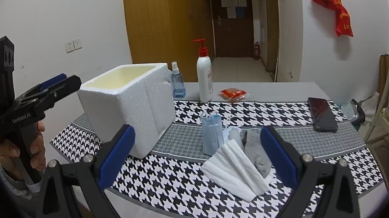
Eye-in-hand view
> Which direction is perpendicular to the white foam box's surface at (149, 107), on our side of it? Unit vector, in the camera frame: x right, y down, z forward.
x=0.94, y=0.09, z=-0.33
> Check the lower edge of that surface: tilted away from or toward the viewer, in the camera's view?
away
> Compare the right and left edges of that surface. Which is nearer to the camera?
left
